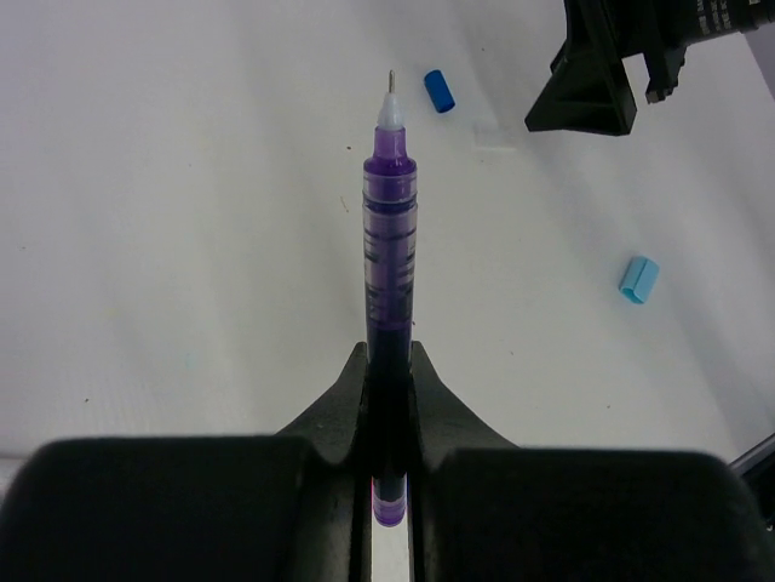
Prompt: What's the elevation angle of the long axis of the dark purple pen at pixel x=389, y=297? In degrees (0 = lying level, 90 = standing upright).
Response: 42°

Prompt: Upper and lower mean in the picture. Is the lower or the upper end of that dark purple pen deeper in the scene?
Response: Lower

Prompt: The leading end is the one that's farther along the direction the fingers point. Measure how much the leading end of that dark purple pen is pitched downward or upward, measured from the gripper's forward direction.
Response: 71° up

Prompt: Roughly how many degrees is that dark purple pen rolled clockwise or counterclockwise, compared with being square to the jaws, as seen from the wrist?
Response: 1° CW

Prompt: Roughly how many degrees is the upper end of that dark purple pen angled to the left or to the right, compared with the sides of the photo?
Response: 0°

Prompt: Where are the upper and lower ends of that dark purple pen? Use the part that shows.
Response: x=389, y=70 and x=389, y=525

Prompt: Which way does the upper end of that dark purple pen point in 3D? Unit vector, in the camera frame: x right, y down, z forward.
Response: x=0.00, y=-0.85, z=-0.52

